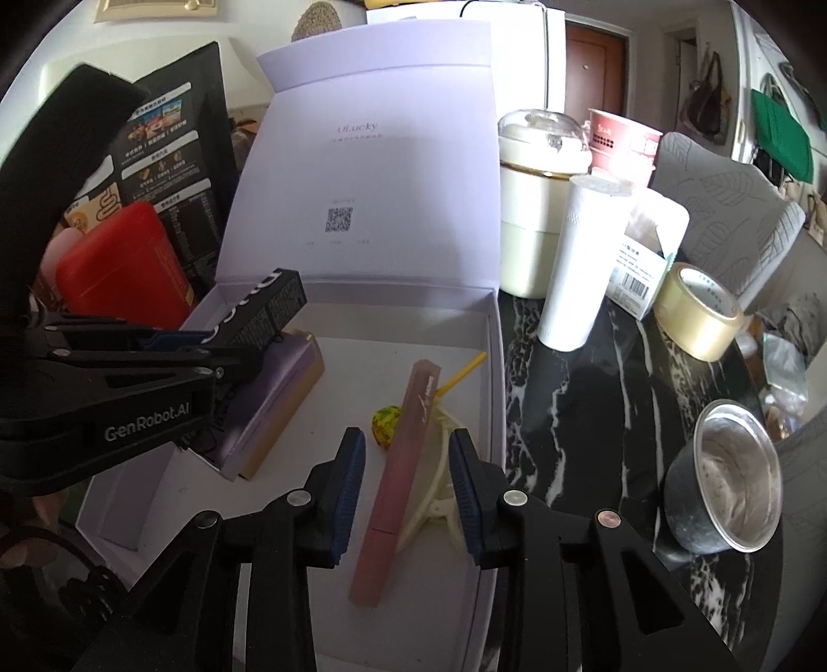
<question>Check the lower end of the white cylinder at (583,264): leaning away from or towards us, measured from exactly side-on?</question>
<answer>away</answer>
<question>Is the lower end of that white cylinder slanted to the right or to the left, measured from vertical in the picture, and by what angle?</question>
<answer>left by 16 degrees</answer>
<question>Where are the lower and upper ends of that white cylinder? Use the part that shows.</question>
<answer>(554,349) and (604,177)</answer>
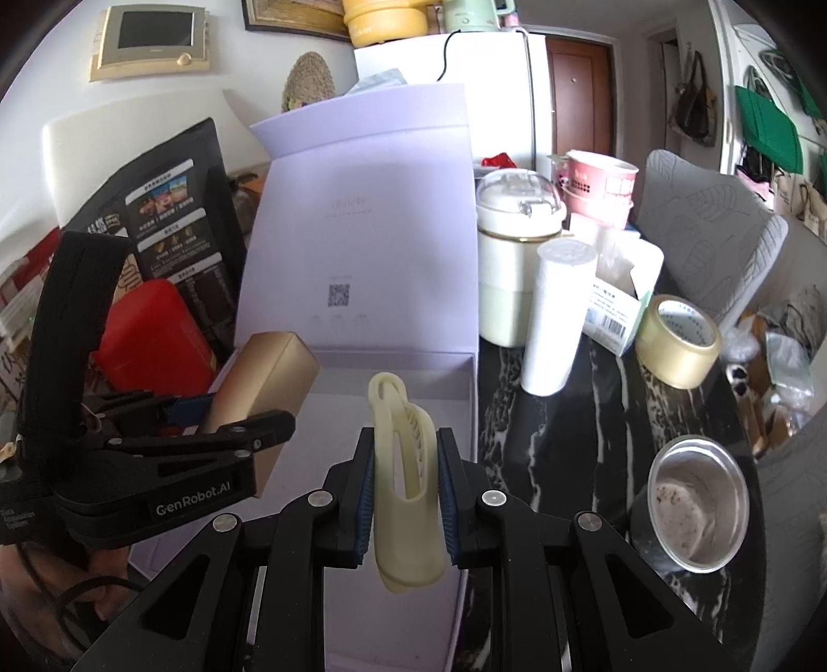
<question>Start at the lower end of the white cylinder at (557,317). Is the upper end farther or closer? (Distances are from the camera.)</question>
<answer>closer</answer>
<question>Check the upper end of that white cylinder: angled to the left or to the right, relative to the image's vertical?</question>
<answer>right</answer>
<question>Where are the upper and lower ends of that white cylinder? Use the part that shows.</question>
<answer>(568,237) and (540,396)</answer>
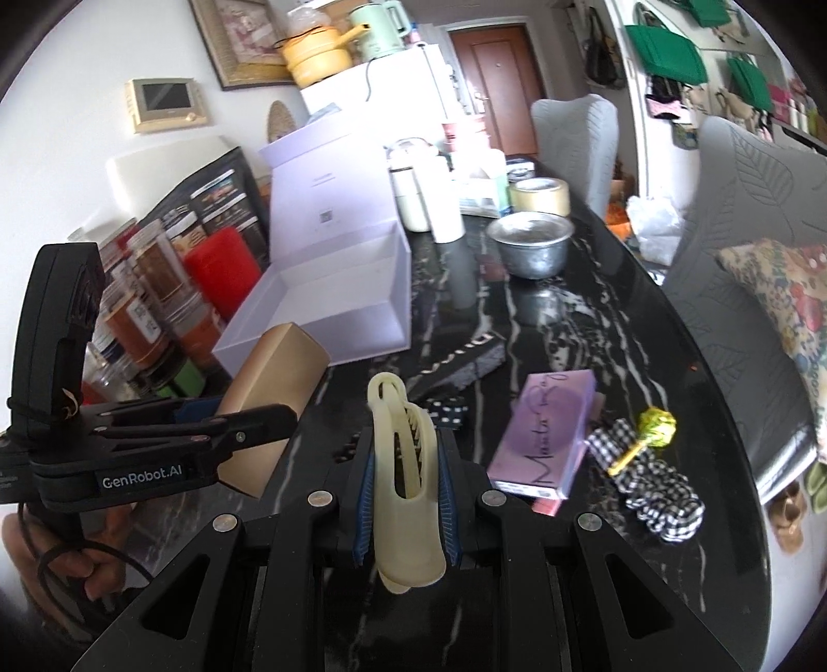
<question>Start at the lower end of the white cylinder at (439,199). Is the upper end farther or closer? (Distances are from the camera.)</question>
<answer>closer</answer>
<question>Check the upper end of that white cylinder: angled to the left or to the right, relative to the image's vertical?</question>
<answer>left</answer>
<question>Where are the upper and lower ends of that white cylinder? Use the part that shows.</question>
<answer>(427,158) and (451,241)</answer>
